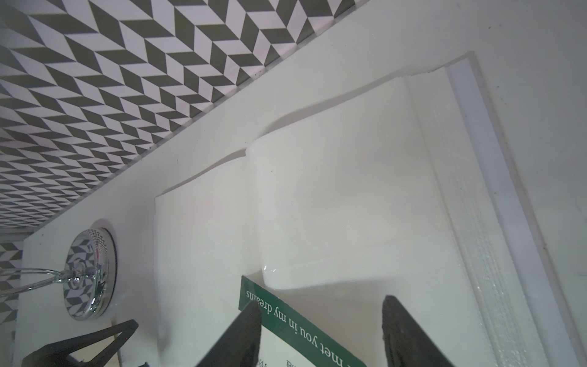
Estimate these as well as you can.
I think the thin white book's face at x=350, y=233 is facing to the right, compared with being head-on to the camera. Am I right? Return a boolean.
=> false
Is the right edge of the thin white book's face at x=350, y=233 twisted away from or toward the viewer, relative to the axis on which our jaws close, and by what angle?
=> 25 degrees toward the viewer
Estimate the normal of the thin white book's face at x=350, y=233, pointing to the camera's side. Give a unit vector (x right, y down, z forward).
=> (-0.46, -0.18, -0.87)
